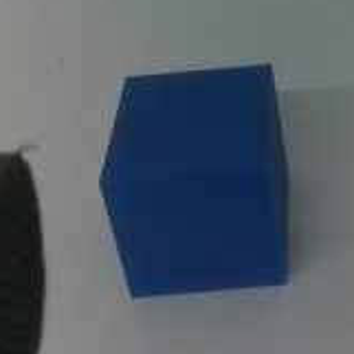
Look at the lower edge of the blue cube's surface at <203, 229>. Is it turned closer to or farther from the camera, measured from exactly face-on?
Farther.

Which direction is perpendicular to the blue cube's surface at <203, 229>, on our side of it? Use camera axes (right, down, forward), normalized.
x=-0.04, y=0.70, z=-0.71

